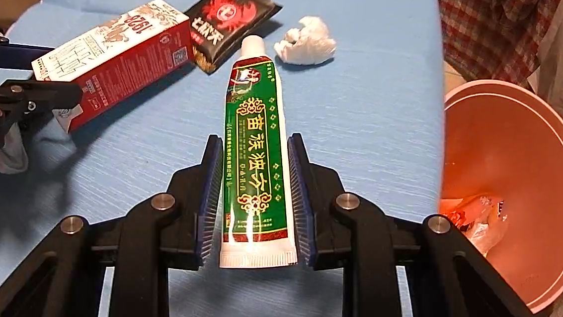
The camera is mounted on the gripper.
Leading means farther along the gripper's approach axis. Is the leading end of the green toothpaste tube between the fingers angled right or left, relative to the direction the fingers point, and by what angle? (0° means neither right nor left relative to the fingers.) 0°.
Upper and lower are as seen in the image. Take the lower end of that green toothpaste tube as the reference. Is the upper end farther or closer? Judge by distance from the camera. Farther.
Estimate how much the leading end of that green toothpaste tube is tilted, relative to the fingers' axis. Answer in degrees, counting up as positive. 32
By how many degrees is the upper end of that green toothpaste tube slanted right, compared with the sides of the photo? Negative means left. 0
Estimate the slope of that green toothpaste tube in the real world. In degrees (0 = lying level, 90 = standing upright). 0°.
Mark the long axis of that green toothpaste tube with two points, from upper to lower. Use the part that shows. (254, 44) and (255, 268)
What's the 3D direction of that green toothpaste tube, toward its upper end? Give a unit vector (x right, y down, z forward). x=-0.06, y=-0.89, z=0.45
